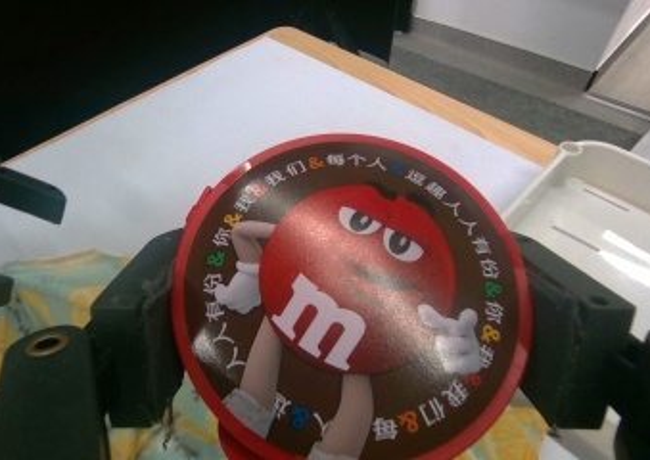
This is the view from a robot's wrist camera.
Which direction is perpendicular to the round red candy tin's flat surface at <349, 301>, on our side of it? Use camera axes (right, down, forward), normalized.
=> [0.05, -0.39, -0.92]
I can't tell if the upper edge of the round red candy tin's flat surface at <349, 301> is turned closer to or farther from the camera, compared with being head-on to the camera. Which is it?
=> Farther from the camera
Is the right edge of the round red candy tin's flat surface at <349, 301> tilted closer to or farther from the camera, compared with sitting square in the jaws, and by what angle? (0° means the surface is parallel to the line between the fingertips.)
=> Closer to the camera by 1°
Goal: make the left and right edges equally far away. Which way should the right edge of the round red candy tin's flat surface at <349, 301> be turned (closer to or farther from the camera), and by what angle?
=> Turn it closer to the camera by 6°
